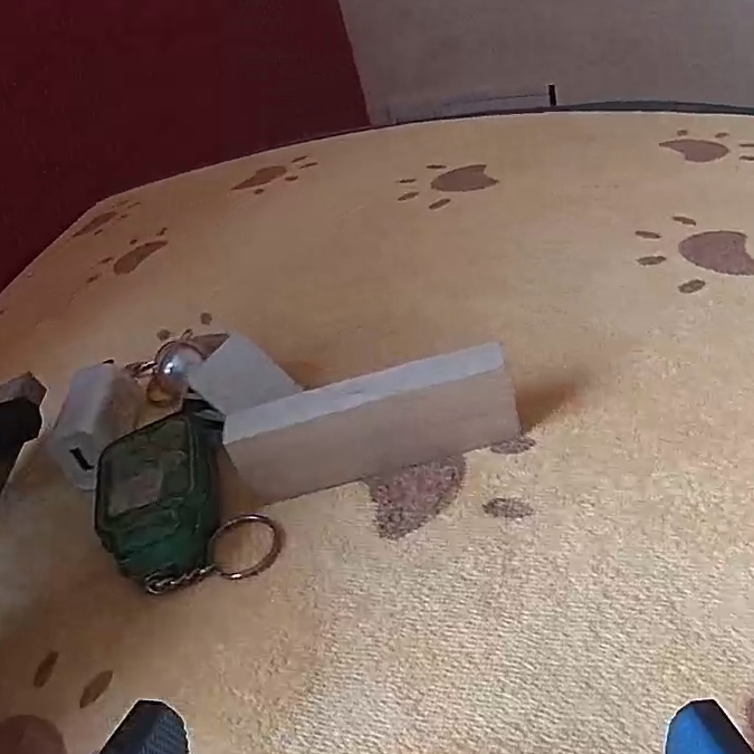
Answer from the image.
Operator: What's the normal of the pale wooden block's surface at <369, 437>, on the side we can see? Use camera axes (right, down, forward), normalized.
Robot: x=0.09, y=0.55, z=-0.83
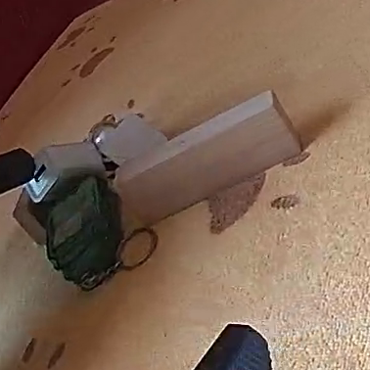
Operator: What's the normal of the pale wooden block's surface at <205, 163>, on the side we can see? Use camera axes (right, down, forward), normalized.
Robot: x=-0.07, y=0.60, z=-0.80
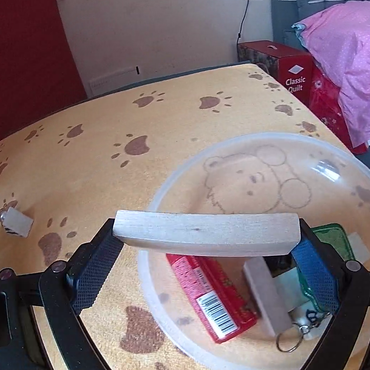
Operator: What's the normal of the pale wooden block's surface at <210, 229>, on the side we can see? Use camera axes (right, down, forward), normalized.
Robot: x=-0.15, y=-0.48, z=-0.86
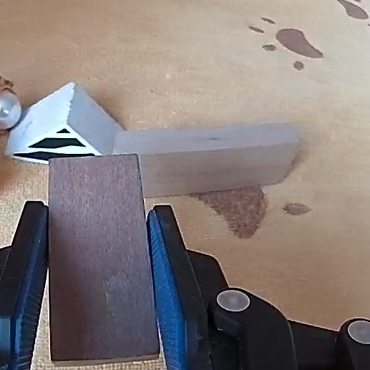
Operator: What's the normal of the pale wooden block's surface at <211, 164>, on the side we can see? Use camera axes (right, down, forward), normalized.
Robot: x=0.31, y=0.74, z=-0.60
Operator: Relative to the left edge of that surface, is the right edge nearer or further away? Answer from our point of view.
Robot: Further away
